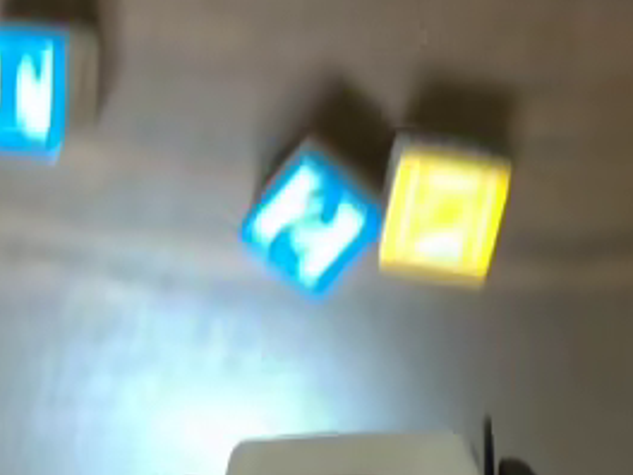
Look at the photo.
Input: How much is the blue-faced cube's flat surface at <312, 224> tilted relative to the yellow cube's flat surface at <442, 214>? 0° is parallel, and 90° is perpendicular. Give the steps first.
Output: Normal (right, down, forward): [-0.02, 0.27, -0.96]
Other normal: [-0.07, 0.32, -0.94]
Result: 4°.
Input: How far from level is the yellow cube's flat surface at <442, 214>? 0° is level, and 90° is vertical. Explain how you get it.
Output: Normal (right, down, forward): [-0.07, 0.32, -0.94]
Up: [-0.03, 0.31, -0.95]
Result: 2°.
